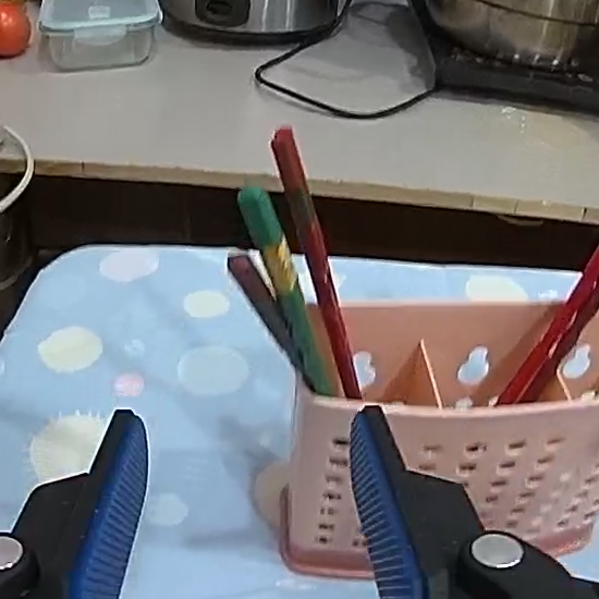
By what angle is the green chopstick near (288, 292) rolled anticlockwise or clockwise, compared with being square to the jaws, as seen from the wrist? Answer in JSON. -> {"direction": "anticlockwise", "degrees": 19}
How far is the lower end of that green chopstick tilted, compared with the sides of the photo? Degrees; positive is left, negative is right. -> -19
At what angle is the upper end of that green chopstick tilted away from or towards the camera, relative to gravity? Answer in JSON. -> {"direction": "towards", "degrees": 8}
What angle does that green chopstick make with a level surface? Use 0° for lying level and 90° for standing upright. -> 72°.
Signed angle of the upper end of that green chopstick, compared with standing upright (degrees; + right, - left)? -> -16
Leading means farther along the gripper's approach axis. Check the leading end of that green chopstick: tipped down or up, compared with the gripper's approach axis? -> Down.
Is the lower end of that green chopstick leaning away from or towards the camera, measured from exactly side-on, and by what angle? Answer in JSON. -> {"direction": "away", "degrees": 47}
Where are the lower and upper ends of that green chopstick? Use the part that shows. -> (325, 398) and (250, 185)
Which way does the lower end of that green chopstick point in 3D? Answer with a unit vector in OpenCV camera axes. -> [0.22, 0.66, 0.72]
